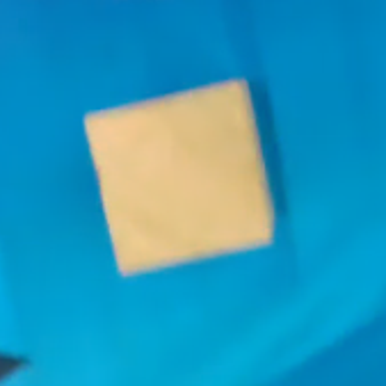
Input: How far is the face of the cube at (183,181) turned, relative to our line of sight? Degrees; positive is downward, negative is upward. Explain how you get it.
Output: Normal (right, down, forward): [-0.11, 0.10, -0.99]
Result: 5
